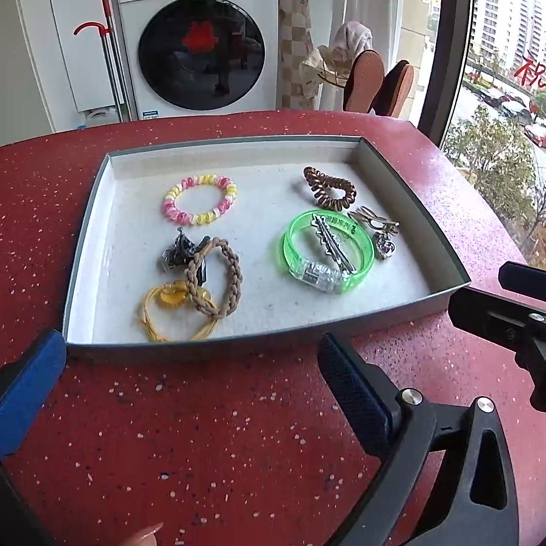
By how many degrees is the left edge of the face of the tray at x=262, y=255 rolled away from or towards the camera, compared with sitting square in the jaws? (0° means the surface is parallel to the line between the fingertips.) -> away by 6 degrees
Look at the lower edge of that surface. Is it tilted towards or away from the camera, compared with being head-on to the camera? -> towards
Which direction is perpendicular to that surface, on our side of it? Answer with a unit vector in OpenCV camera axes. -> x=0.12, y=-0.59, z=-0.80
